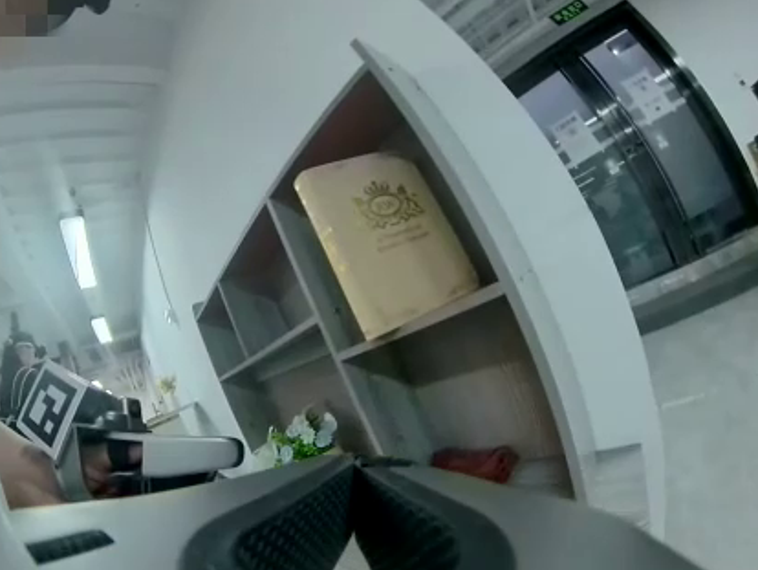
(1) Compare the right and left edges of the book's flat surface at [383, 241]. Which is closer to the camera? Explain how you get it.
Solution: Normal (right, down, forward): x=0.25, y=-0.29, z=-0.92
Result: left
